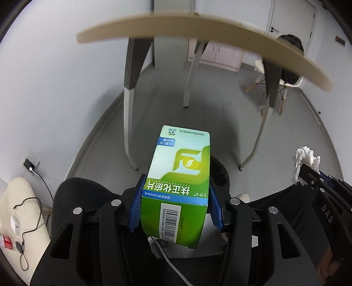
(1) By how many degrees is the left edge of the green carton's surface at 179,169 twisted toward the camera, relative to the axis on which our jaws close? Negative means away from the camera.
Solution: 0
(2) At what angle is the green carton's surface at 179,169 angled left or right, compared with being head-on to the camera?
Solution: 3 deg right
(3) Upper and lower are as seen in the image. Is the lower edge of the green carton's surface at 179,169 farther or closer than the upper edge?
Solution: closer
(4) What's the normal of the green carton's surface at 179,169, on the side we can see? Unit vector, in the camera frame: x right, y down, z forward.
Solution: [0.02, -0.64, -0.77]
